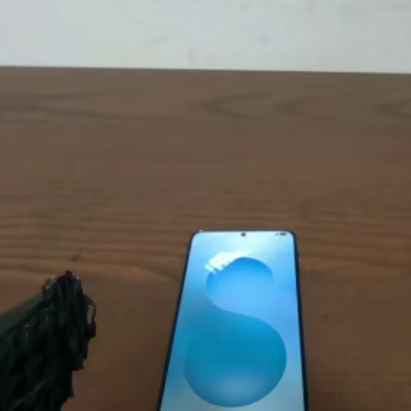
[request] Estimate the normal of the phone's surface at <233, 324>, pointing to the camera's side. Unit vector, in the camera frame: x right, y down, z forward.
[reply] (-0.07, -0.78, -0.63)
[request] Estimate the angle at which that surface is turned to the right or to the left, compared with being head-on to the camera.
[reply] To the left by 3°.
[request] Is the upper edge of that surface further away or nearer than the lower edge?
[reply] Further away.
